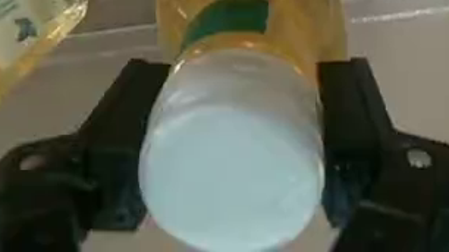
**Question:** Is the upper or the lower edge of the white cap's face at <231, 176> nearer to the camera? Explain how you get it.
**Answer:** Normal (right, down, forward): [-0.09, 0.52, -0.85]
Result: upper

